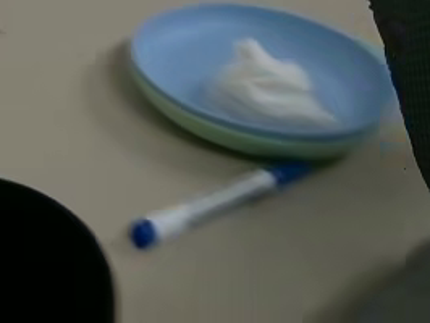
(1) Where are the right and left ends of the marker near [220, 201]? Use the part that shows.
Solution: [308, 162] and [131, 239]
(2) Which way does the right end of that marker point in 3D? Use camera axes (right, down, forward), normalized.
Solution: (0.74, -0.29, 0.60)
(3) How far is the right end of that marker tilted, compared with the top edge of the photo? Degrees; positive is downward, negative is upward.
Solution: -23
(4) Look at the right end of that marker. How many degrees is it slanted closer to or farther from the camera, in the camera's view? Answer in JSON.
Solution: {"direction": "farther", "degrees": 37}
